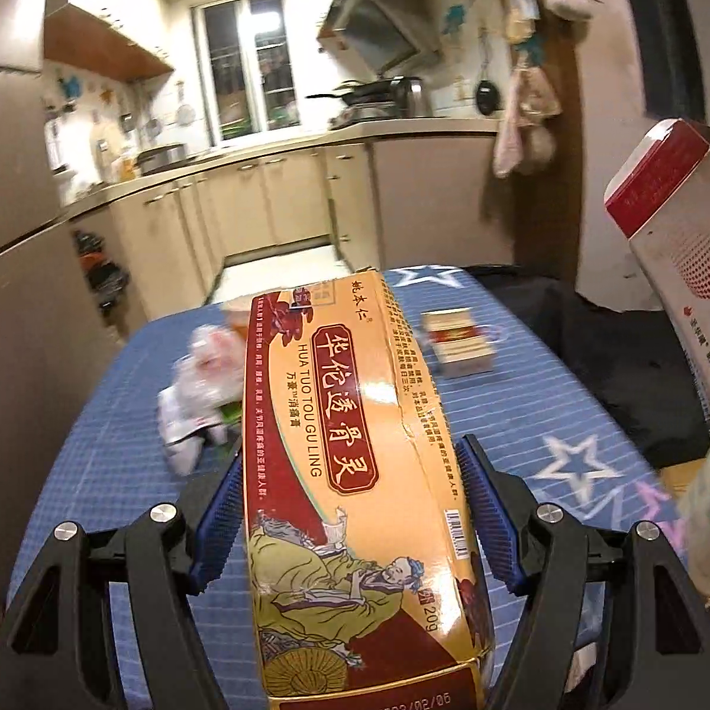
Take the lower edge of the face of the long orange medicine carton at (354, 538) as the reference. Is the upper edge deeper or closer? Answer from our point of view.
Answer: Deeper
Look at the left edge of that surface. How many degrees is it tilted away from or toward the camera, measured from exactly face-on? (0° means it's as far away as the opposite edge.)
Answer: 0 degrees
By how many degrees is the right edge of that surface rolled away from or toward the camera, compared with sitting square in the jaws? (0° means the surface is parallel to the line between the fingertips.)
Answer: 0 degrees
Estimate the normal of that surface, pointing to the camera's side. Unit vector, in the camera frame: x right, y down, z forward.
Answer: (0.00, -0.66, -0.75)
